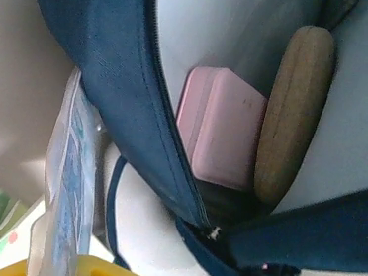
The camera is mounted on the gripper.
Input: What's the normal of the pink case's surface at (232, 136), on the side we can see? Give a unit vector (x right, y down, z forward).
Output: (0.82, 0.15, -0.56)
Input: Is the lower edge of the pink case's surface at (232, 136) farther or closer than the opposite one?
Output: farther
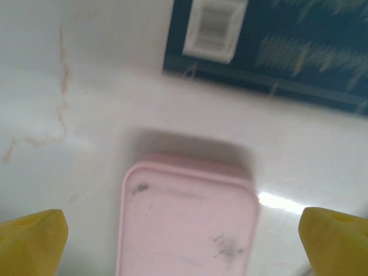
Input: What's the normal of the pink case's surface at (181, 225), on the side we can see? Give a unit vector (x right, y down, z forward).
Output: (-0.12, 0.38, -0.92)
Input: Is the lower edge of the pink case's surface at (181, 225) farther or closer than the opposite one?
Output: farther
